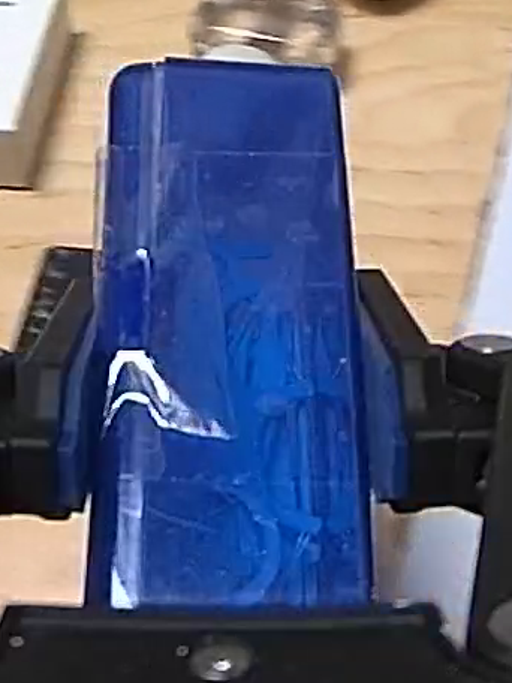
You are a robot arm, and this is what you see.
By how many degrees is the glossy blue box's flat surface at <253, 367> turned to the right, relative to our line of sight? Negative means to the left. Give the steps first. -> Normal (right, down, forward): [0.09, -0.47, -0.88]
Result: 6
